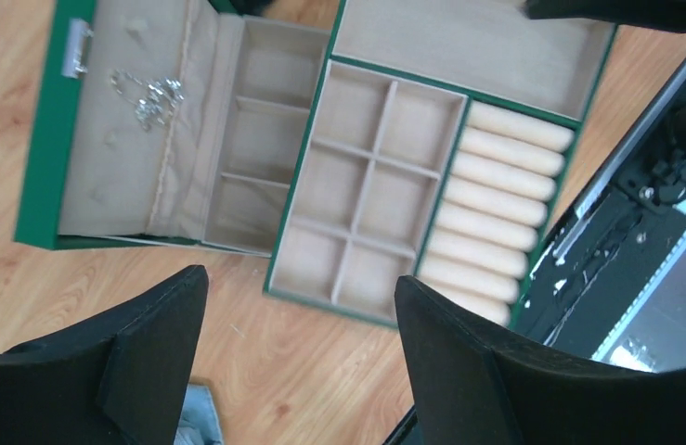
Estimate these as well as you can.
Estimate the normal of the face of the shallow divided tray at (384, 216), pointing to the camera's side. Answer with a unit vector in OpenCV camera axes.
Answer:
[0.01, 0.05, -1.00]
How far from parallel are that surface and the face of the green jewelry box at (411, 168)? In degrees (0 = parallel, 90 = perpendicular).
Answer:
0 degrees.
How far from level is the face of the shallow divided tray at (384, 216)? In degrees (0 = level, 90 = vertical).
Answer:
7 degrees.
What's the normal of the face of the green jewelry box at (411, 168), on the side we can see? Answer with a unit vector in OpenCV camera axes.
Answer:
[0.00, 0.05, -1.00]
